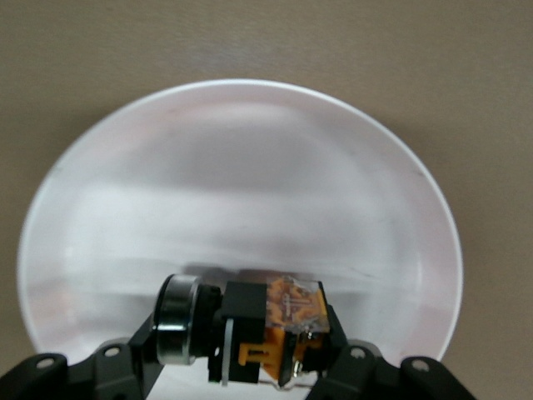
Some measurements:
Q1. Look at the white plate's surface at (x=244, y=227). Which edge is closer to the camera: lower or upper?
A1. Upper

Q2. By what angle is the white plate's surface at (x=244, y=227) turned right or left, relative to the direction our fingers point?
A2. 0°

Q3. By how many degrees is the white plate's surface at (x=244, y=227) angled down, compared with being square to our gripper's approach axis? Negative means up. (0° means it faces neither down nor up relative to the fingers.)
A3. 7

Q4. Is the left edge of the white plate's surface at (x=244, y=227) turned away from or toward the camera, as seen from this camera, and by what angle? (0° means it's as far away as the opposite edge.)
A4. Away by 3°

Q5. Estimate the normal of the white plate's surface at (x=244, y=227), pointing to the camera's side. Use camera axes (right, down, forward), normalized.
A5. [0.01, 0.23, -0.97]

